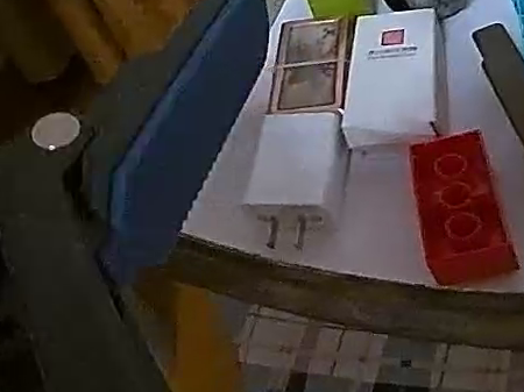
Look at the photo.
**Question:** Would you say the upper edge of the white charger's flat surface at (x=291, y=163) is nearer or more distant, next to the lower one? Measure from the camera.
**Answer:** More distant

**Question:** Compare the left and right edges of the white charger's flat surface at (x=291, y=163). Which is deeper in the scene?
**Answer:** The left edge

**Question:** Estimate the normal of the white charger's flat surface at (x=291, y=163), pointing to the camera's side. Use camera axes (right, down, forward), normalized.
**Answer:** [-0.36, -0.55, -0.75]

